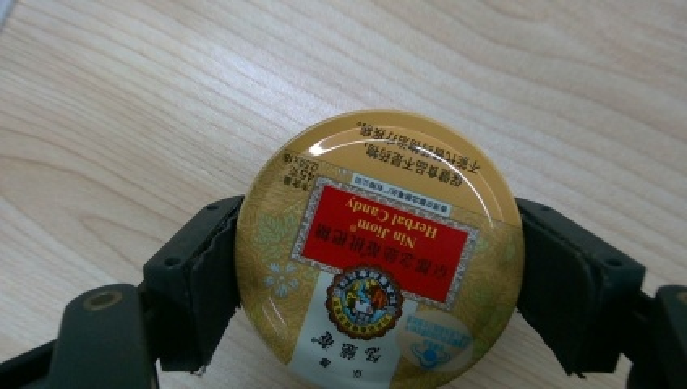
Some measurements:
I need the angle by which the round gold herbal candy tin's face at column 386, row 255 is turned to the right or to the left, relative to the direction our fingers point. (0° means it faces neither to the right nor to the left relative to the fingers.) 2° to the left.
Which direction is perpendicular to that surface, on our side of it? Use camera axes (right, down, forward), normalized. [-0.03, 0.04, -1.00]
